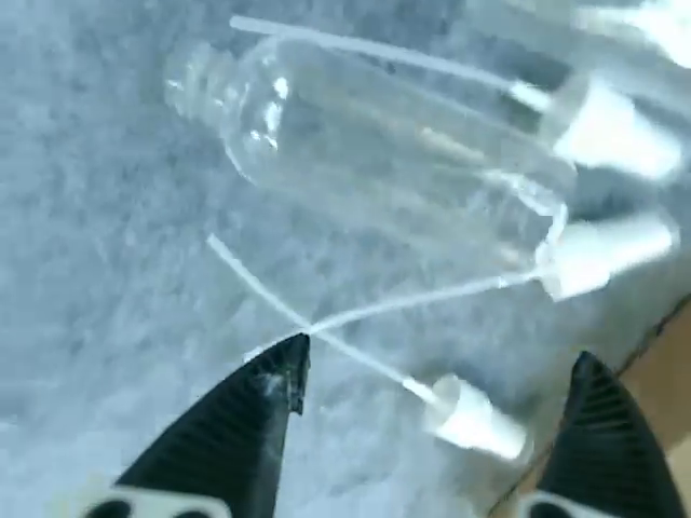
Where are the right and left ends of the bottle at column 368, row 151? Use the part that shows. column 561, row 227 and column 166, row 70
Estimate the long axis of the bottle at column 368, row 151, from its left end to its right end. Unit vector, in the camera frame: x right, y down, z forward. [0.93, 0.33, 0.13]
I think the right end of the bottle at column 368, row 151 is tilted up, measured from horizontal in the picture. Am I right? no
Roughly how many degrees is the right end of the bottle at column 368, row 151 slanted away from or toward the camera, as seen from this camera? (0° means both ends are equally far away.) 7° away
